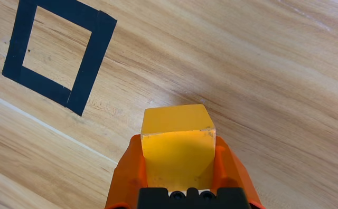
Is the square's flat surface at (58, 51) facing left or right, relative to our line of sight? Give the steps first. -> Normal (right, down, forward): (-0.17, 0.09, -0.98)
Result: left
